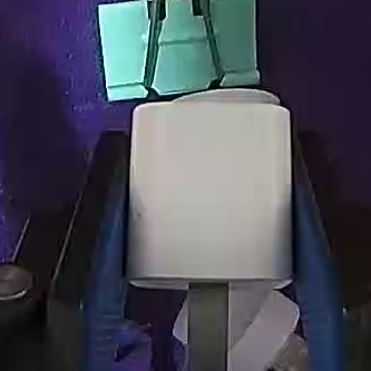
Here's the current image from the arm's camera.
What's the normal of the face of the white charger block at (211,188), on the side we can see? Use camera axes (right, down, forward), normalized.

[-0.04, -0.16, -0.99]

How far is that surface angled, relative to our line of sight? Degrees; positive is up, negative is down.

9

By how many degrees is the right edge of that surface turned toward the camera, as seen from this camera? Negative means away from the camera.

0

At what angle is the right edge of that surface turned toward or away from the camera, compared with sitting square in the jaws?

Toward the camera by 1 degree.

